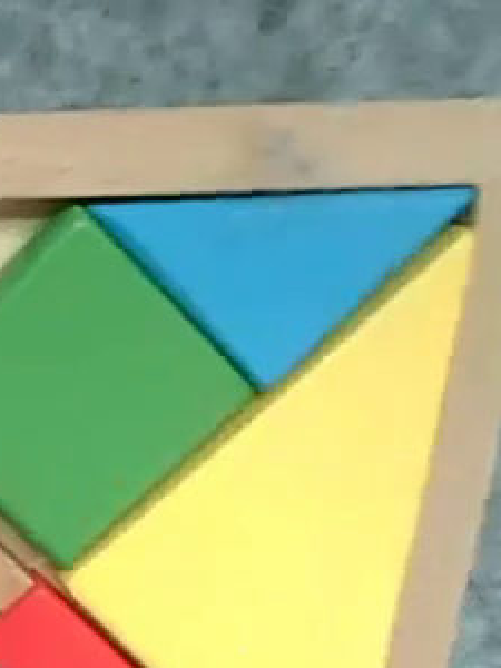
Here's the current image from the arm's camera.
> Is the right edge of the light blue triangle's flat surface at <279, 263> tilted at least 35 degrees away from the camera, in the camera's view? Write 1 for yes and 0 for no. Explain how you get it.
Normal (right, down, forward): [0.40, 0.16, -0.90]
Result: 0
